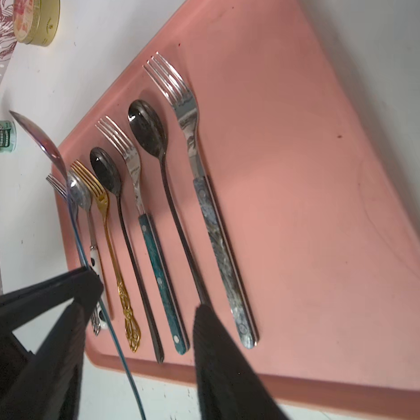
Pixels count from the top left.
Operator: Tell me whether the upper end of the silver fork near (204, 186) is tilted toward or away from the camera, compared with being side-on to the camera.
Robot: Away from the camera.
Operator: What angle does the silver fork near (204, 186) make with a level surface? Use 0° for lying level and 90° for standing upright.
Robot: 2 degrees.
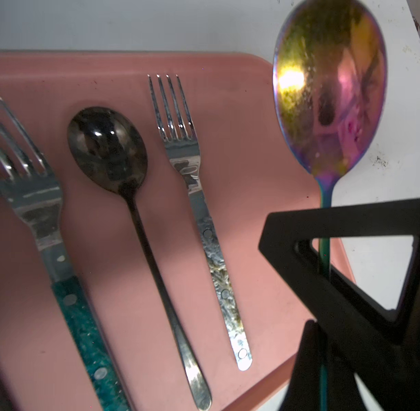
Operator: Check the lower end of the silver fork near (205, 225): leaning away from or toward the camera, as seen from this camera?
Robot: Toward the camera.
